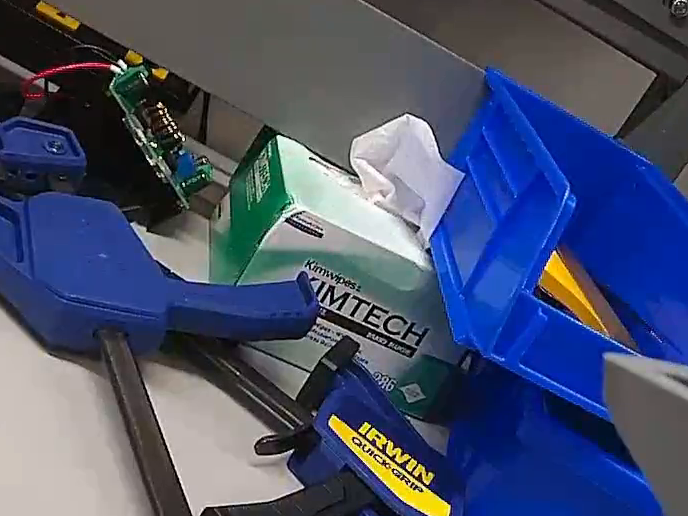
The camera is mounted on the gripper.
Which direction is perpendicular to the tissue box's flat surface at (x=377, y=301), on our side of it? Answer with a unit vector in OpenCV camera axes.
(0.16, 0.39, -0.91)

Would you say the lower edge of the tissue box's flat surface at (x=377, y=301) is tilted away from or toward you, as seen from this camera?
away from me

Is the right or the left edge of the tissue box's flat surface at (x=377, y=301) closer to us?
the left edge

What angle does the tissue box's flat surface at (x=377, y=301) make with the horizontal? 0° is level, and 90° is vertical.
85 deg

